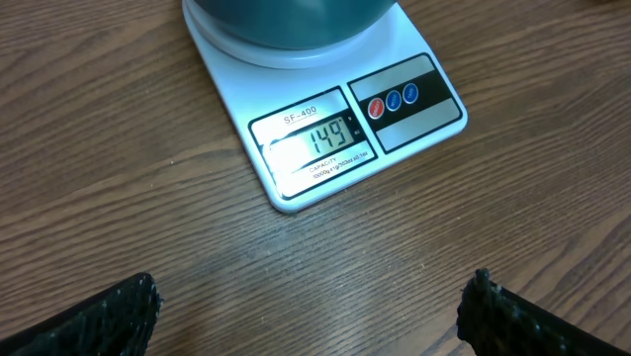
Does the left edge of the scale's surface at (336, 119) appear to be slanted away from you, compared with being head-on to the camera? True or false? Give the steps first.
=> Normal (right, down, forward): (0.13, -0.23, -0.96)
Result: false
